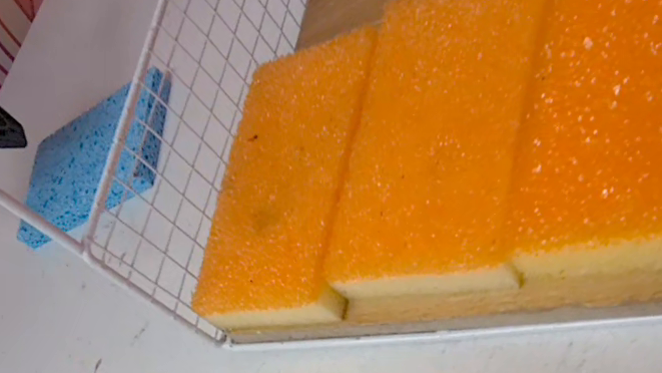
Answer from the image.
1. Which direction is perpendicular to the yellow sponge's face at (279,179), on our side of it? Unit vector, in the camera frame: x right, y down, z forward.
x=-0.56, y=-0.54, z=-0.63
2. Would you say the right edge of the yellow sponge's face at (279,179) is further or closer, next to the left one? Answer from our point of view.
Closer.
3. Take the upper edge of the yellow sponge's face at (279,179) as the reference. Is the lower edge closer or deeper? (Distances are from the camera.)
Closer.
